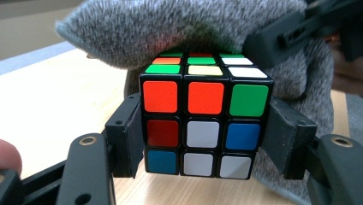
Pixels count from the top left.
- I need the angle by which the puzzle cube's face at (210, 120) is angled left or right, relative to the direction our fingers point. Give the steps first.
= Normal (right, down, forward): (-0.11, 0.44, -0.89)
Fingers: (0.00, -0.30, 0.95)
Result: Left by 7°
